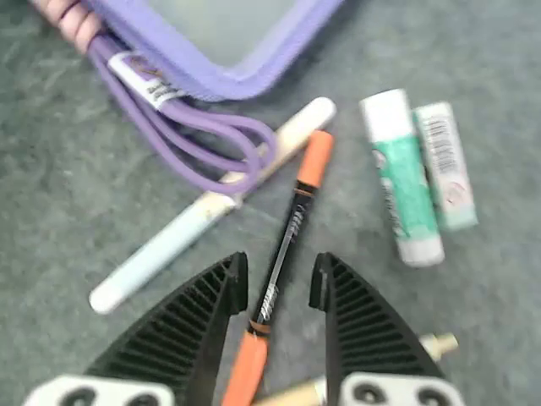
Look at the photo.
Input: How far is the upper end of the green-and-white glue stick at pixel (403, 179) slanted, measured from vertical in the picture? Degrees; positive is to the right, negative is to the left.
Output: -14
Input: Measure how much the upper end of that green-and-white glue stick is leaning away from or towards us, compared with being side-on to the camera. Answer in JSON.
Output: {"direction": "towards", "degrees": 6}
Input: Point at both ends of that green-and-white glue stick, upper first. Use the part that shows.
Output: (382, 92) and (425, 266)
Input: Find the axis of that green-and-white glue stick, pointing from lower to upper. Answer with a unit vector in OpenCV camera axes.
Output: x=-0.27, y=-0.96, z=-0.08
